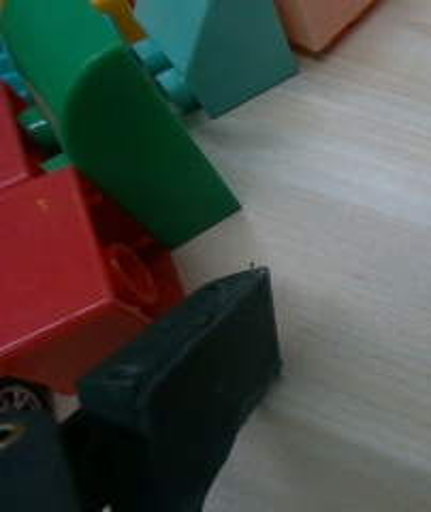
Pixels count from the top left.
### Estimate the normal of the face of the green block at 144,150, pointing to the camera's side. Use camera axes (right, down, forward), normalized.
x=0.42, y=0.68, z=-0.61

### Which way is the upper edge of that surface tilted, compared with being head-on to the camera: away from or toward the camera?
Toward.

